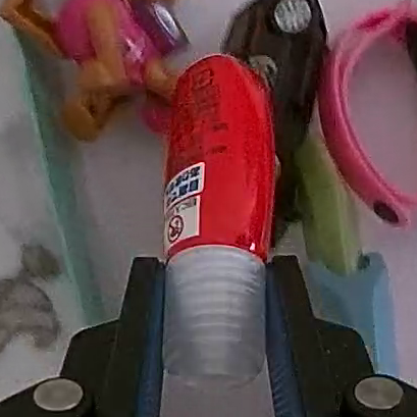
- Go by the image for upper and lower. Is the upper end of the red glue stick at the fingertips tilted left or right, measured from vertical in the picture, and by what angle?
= Right by 3 degrees
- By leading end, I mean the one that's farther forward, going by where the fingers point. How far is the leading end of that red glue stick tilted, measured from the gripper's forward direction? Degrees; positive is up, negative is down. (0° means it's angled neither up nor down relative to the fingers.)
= 40
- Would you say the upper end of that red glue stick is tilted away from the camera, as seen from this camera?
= Yes
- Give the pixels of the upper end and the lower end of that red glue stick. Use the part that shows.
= (225, 54) and (209, 381)
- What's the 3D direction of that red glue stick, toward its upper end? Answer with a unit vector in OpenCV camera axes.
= [0.05, -0.90, 0.44]
